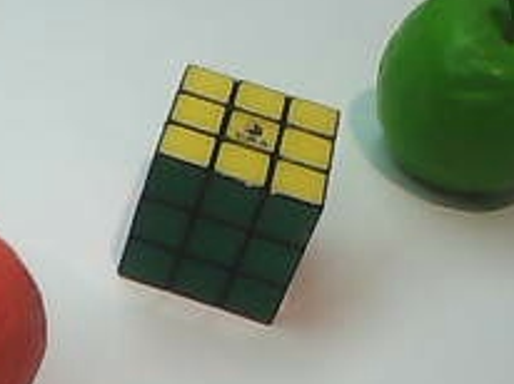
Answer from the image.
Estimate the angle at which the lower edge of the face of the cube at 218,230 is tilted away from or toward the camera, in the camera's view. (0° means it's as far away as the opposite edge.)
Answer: Away from the camera by 38°
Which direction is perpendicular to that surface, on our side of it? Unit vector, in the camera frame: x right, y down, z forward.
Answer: (-0.17, 0.58, -0.80)
